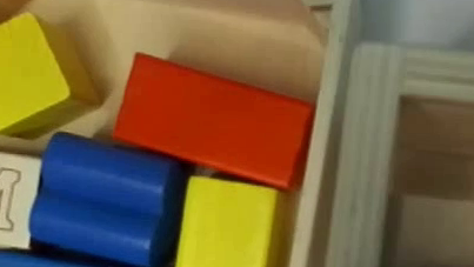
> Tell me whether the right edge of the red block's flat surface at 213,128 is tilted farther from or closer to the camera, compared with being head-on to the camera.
closer to the camera
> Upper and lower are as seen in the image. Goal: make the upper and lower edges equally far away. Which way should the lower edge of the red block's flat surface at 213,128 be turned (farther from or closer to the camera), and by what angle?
turn it 7 deg farther from the camera
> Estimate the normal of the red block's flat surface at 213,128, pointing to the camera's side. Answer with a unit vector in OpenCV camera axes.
(-0.12, -0.12, -0.99)
